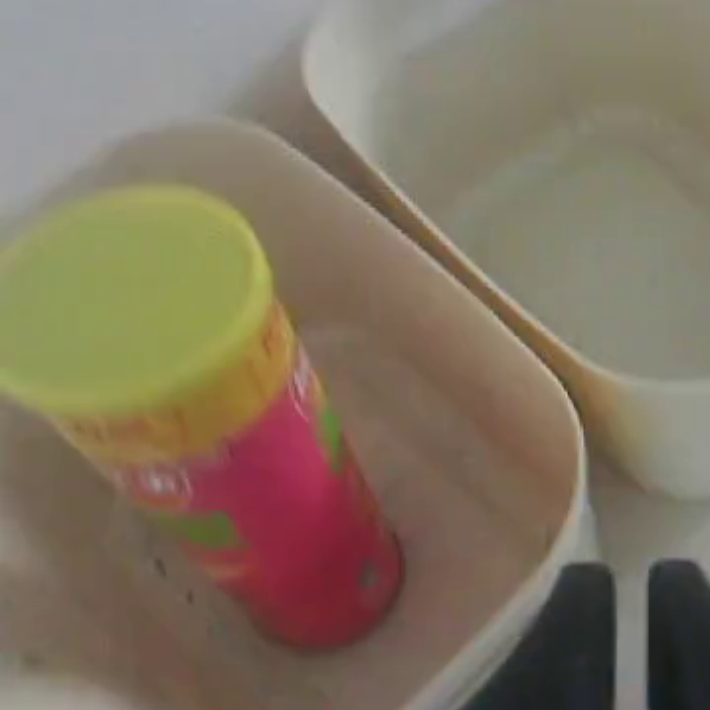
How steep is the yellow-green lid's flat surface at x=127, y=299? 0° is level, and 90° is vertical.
4 degrees
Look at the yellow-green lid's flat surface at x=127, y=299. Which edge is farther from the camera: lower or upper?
Upper
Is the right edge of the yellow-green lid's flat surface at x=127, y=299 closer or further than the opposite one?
Closer
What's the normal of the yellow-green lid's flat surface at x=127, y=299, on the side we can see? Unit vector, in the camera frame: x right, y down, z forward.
[-0.27, -0.45, -0.85]
